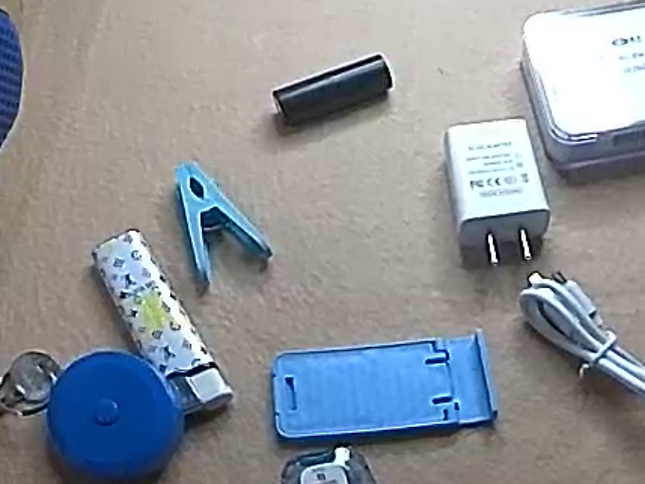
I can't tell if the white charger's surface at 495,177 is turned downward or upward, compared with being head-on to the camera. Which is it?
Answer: Up.
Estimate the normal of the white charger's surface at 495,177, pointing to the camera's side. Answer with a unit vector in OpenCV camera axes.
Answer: x=-0.09, y=-0.49, z=-0.87
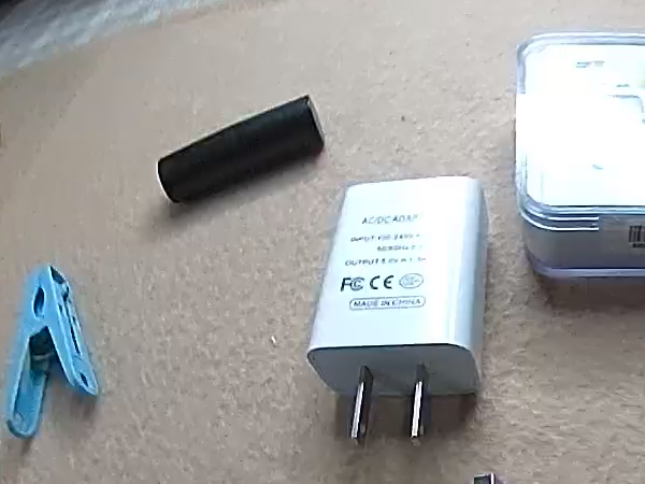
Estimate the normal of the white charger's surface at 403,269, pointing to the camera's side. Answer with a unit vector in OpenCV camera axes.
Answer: x=-0.32, y=-0.61, z=-0.72
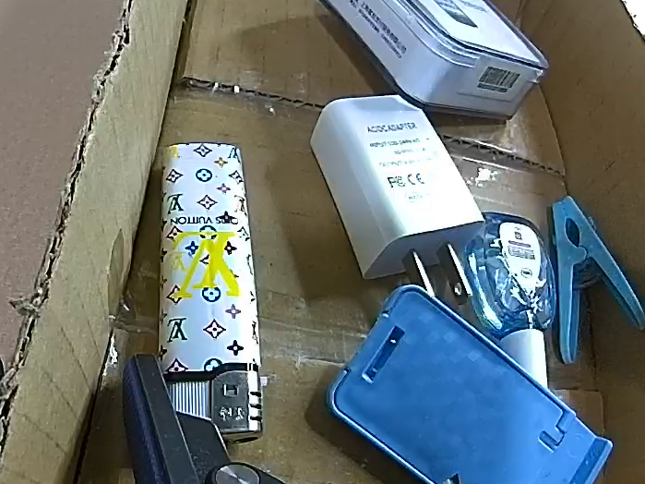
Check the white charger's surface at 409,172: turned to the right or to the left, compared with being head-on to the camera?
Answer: Right.
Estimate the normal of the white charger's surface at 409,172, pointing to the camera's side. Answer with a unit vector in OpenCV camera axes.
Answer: x=0.33, y=-0.50, z=-0.80
